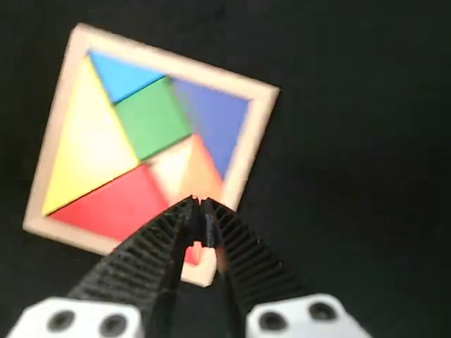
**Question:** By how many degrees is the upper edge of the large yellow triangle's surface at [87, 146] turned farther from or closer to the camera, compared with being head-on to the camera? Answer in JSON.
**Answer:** {"direction": "closer", "degrees": 5}

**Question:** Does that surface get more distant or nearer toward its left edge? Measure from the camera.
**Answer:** more distant

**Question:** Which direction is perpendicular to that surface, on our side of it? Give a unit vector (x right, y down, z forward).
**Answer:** x=-0.07, y=0.14, z=-0.99

